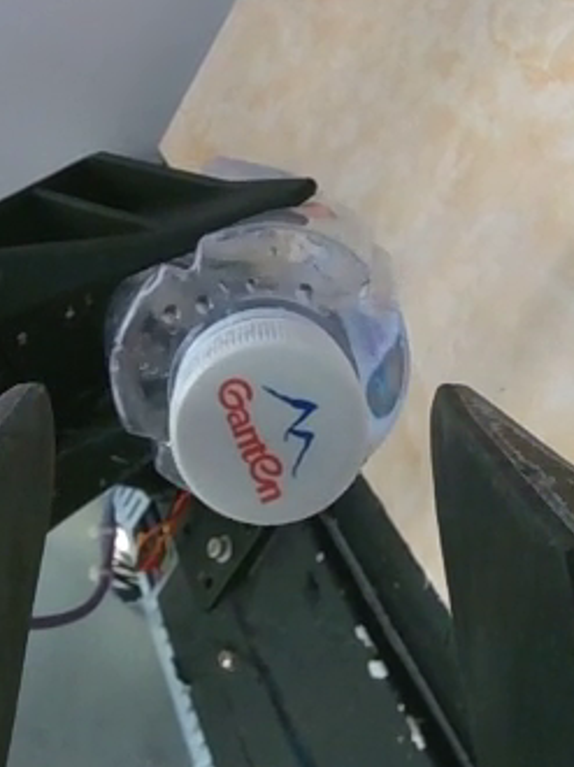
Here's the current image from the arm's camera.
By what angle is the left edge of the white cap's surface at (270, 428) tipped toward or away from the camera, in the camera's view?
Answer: 0°
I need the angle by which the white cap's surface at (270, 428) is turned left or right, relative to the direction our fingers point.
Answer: Left by 1°
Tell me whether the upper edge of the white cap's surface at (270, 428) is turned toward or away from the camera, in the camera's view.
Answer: Toward
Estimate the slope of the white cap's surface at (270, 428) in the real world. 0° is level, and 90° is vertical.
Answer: 62°
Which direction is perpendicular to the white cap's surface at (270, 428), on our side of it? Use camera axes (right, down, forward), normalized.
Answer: x=0.02, y=0.26, z=-0.97
